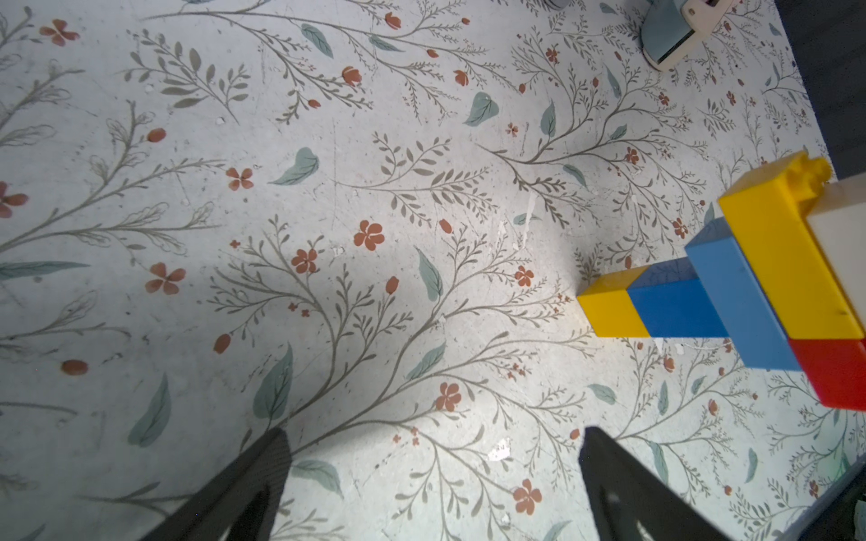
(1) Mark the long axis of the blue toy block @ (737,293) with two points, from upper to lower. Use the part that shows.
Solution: (702,224) and (777,373)
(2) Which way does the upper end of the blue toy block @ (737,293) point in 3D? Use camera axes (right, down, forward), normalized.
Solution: [-0.50, -0.87, -0.03]
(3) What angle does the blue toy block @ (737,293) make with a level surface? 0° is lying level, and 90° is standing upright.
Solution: 1°.
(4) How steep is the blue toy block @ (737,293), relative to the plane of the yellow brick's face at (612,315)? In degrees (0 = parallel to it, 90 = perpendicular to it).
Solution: 2°.
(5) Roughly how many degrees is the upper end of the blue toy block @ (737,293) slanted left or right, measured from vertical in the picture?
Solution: Left by 27°.
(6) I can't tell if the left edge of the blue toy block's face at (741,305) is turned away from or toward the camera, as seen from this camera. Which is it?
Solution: Away.
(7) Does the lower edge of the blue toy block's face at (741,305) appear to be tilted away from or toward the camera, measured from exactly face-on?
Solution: Away.
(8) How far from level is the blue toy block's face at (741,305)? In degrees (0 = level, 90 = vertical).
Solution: 90°.
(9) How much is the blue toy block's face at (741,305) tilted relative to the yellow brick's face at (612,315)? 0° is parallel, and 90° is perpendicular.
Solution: 4°.
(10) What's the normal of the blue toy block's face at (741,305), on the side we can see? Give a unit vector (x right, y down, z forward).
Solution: [-0.79, 0.47, -0.40]
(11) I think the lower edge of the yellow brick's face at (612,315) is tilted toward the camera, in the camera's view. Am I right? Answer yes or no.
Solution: No.
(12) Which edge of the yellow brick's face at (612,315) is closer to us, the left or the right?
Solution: Right.
